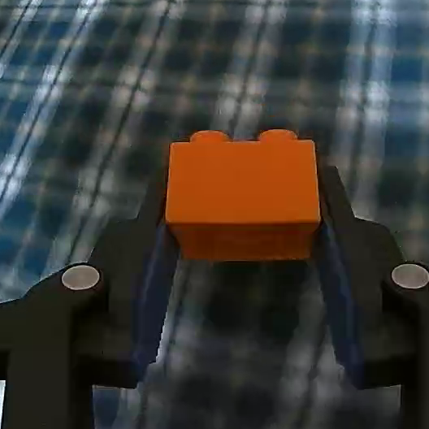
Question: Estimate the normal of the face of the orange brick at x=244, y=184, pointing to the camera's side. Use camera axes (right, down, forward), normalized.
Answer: x=-0.08, y=-0.35, z=-0.93

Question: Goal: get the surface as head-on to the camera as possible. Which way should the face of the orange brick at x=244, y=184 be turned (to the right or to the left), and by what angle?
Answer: Turn it 2° to the right

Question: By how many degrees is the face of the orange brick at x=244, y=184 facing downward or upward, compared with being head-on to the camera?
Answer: 24° upward

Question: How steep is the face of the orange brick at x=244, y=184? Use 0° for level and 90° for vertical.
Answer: 11°

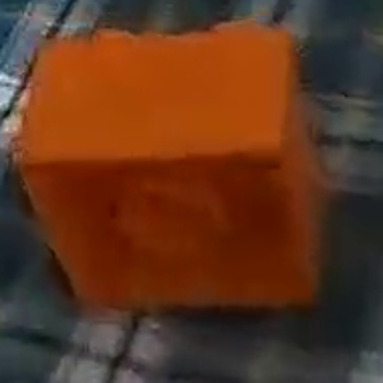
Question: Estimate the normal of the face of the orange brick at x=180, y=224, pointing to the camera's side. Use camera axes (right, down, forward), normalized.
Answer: x=-0.14, y=0.76, z=-0.63

